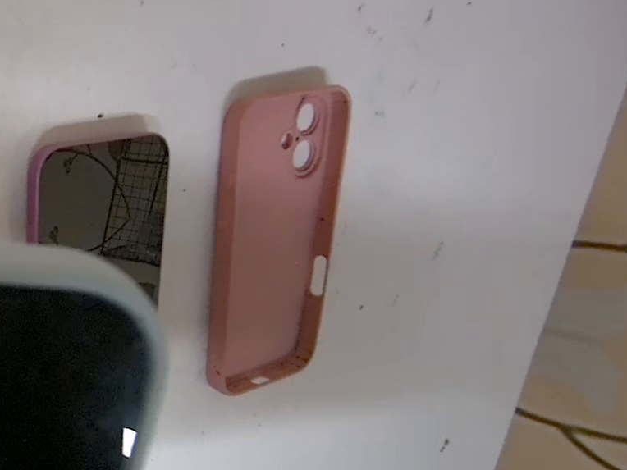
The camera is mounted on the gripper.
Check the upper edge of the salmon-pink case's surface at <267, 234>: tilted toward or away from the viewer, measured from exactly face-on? toward the viewer
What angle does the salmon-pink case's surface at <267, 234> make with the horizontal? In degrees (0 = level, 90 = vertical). 0 deg
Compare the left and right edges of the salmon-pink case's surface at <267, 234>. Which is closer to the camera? the left edge
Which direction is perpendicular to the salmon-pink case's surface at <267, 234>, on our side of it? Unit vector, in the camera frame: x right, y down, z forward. x=0.84, y=0.19, z=-0.51
